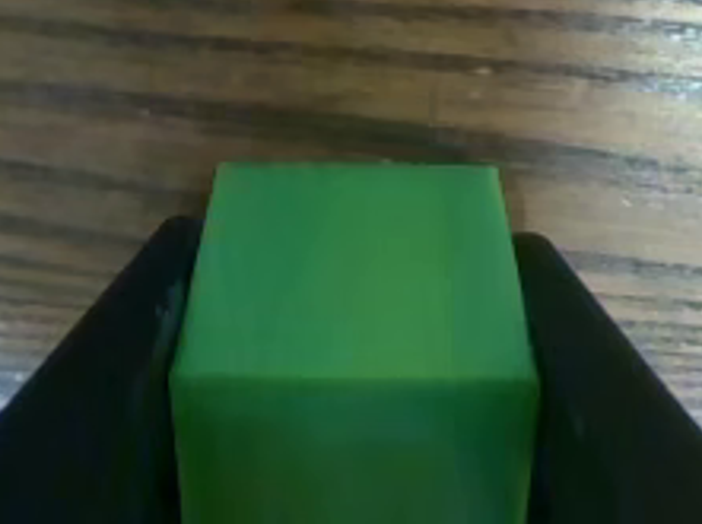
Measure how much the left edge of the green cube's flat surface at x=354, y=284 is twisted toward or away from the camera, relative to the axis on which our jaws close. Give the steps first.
Normal (right, down, forward): [0.03, -0.71, -0.70]
Line between the fingertips: [1.00, 0.03, 0.00]
Result: 1° toward.
